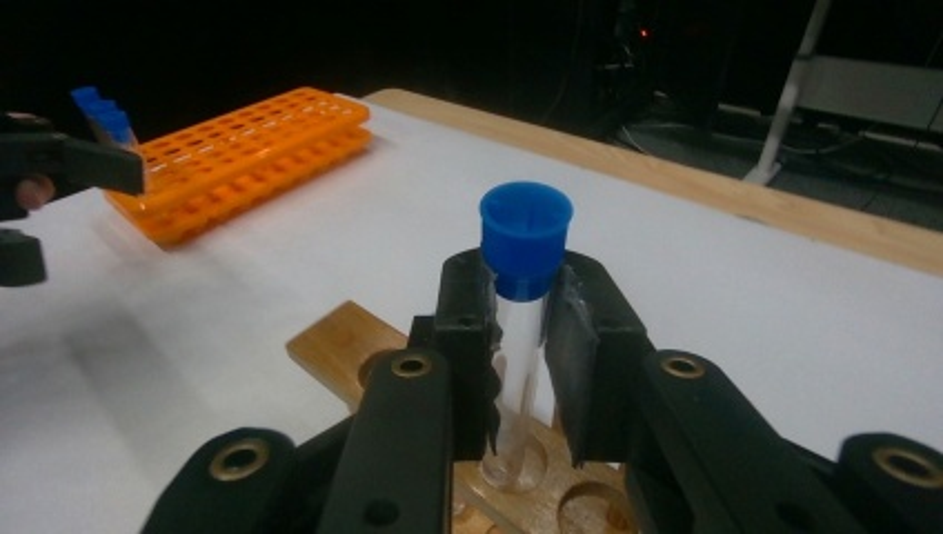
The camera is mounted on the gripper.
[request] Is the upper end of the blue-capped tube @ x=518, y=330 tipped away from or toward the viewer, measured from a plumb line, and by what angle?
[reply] away by 1 deg
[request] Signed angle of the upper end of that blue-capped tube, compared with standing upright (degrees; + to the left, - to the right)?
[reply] -2
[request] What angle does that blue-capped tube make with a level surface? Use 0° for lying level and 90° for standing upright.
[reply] 88 deg
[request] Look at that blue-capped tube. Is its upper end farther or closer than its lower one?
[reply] closer
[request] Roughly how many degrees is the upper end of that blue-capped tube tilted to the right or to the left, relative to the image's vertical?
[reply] right by 3 deg
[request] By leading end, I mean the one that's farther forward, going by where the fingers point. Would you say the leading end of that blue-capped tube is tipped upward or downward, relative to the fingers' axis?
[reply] down
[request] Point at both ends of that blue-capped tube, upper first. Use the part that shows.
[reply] x=526, y=182 and x=510, y=489
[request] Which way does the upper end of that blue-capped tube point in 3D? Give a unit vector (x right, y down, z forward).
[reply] x=-0.03, y=-0.78, z=-0.62
